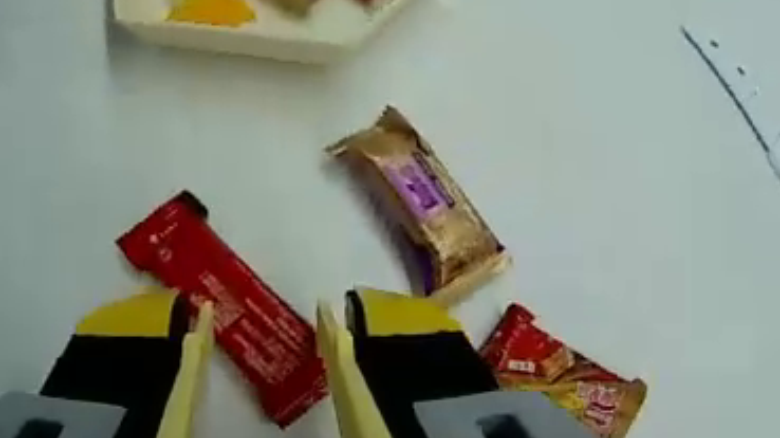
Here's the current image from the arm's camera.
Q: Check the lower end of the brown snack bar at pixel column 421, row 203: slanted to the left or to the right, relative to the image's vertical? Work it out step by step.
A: Ends: lower column 478, row 285; upper column 363, row 120
Result: right
